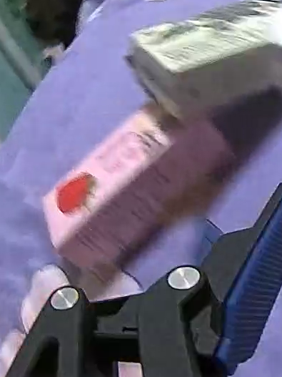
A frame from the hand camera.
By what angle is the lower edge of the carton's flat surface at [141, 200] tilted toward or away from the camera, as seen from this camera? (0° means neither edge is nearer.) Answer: 35° away.
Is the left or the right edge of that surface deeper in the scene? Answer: Right.
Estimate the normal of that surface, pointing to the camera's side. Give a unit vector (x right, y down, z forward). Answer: [0.29, 0.53, -0.80]
